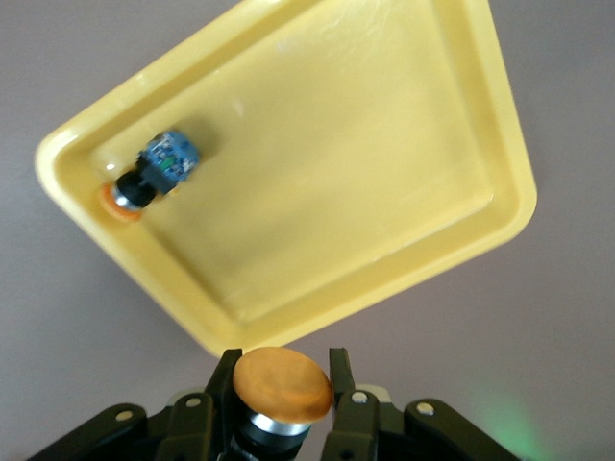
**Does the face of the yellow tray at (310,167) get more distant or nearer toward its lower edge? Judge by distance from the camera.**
More distant

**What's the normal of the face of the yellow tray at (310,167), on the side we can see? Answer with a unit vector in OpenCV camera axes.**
[0.06, 0.49, -0.87]

